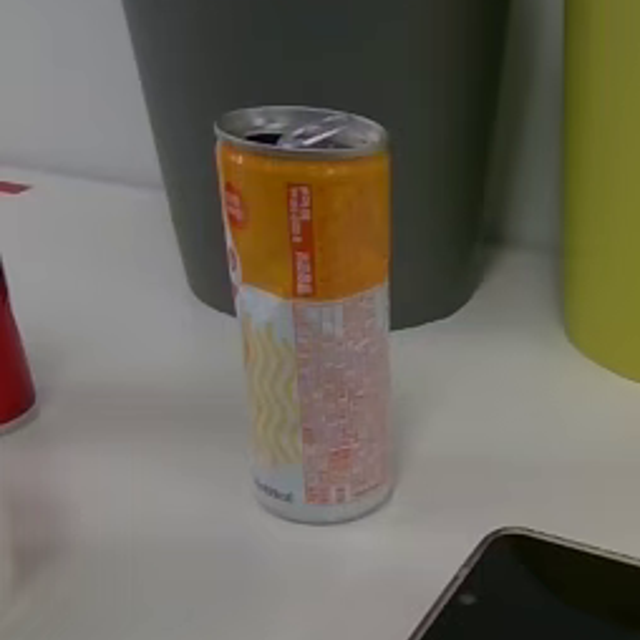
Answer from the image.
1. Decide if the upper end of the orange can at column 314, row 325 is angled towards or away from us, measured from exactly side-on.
towards us
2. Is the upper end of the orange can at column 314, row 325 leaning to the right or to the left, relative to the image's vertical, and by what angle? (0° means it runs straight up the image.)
to the left by 5°
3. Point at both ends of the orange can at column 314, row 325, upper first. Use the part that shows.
column 293, row 107 and column 333, row 522
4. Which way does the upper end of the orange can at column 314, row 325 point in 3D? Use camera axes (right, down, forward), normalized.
[-0.05, -0.93, -0.37]
